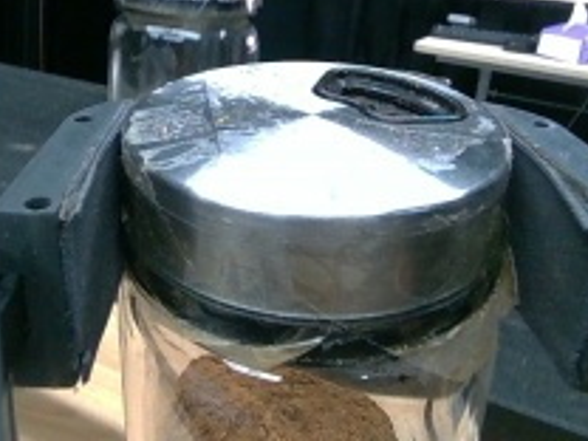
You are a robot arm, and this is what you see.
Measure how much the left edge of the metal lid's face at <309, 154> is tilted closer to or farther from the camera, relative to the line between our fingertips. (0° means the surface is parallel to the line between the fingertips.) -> 0 deg.
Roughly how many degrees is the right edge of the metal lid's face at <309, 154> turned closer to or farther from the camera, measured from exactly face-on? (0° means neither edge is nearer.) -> 5 deg farther.
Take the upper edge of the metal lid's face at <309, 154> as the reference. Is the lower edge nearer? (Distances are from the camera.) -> Yes.
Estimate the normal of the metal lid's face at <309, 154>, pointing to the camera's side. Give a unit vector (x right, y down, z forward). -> x=0.04, y=-0.82, z=-0.58
